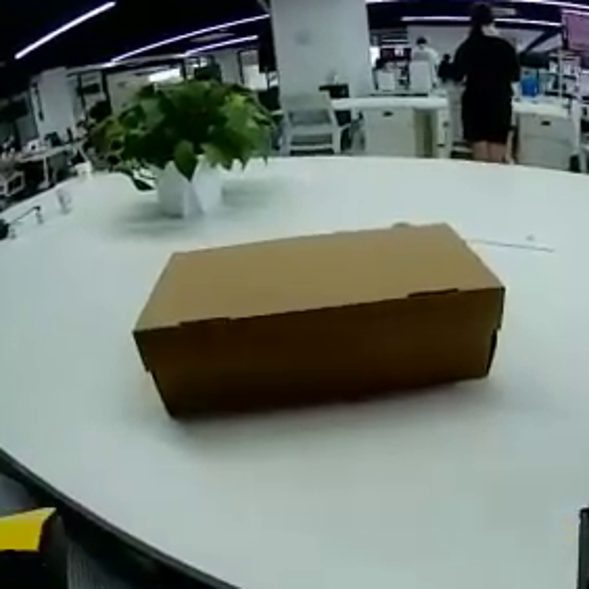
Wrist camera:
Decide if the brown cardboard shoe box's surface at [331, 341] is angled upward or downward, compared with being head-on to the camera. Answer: down
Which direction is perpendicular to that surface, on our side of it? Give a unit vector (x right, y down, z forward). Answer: [0.02, 0.48, -0.88]
